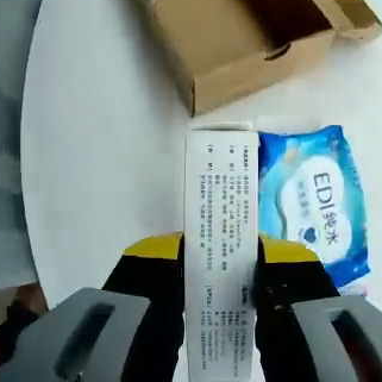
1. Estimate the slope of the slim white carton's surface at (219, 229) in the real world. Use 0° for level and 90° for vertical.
2°
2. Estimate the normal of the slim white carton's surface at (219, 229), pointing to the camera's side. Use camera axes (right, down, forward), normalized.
(-0.03, -0.03, -1.00)
